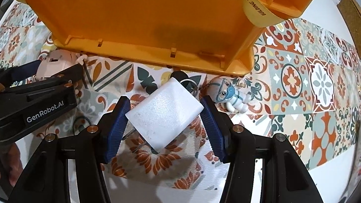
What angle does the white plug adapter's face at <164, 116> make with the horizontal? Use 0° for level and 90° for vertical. 2 degrees
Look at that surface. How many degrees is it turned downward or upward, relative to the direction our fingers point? 43 degrees upward
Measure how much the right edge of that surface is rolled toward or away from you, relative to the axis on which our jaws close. 0 degrees
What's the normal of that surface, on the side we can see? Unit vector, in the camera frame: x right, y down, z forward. (0.10, -0.22, -0.97)
